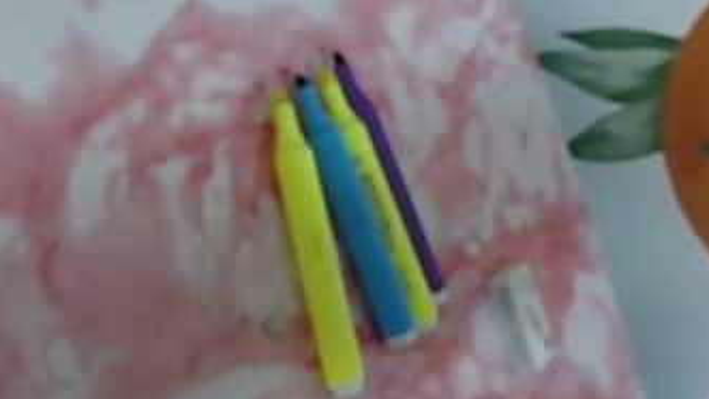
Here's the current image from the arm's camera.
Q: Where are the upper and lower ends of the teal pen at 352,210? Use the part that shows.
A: 302,76 and 401,344
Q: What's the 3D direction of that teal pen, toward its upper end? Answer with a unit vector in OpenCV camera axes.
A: [-0.35, -0.93, -0.13]
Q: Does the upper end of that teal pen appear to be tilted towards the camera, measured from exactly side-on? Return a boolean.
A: true
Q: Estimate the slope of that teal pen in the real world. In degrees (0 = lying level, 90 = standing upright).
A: 0 deg
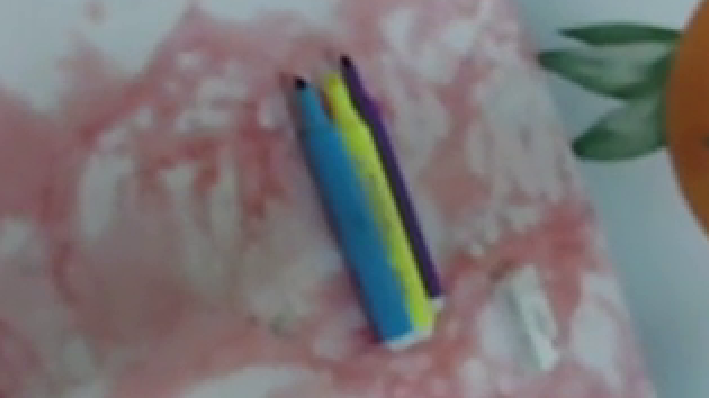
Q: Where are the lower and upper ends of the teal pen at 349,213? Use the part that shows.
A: 400,346 and 296,79
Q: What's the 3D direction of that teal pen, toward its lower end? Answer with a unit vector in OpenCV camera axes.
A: [0.36, 0.93, 0.06]
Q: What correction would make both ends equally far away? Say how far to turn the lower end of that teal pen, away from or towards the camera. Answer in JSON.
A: {"turn": "towards", "degrees": 4}
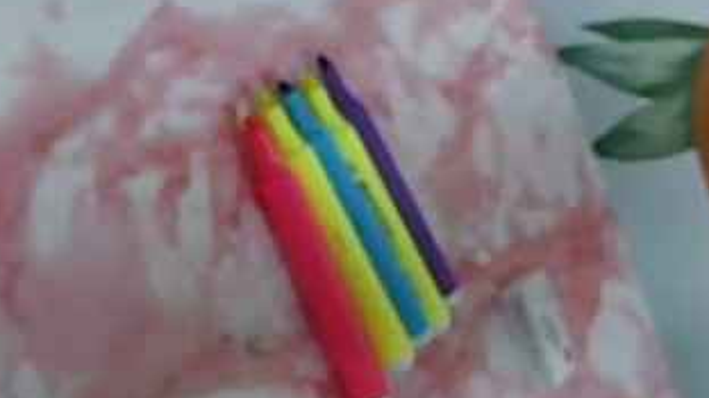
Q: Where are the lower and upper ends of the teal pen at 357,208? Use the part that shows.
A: 427,336 and 287,80
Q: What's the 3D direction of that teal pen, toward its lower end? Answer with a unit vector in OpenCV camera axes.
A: [0.48, 0.87, 0.16]
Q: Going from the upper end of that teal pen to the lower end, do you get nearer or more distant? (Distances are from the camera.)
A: more distant
